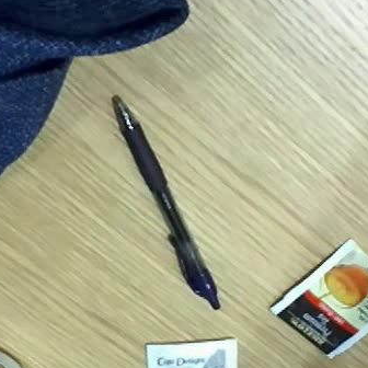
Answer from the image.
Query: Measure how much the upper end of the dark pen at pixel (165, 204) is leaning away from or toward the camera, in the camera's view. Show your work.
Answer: Ends: upper (117, 94); lower (213, 311)
Axis, lower to upper (right, down, forward): (-0.38, -0.86, -0.35)
Result: 22 degrees toward
